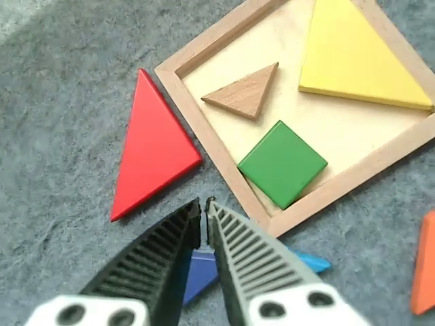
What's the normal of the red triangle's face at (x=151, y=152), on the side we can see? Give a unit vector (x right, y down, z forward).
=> x=-0.18, y=-0.06, z=-0.98
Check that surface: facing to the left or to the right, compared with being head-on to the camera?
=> to the left
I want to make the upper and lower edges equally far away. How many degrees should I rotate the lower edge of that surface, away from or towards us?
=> turn it 6 deg away from us
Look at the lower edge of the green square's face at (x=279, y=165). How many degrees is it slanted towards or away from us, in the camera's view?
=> 3 deg towards us
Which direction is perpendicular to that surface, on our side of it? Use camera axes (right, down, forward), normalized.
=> x=-0.19, y=-0.06, z=-0.98
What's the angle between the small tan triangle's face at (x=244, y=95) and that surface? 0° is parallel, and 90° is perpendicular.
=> 6 deg
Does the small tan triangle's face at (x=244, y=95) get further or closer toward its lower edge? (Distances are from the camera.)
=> closer
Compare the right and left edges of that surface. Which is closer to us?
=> the right edge
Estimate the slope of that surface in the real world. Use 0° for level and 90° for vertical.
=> 7 deg
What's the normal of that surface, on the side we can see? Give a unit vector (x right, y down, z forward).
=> x=-0.23, y=-0.16, z=-0.96
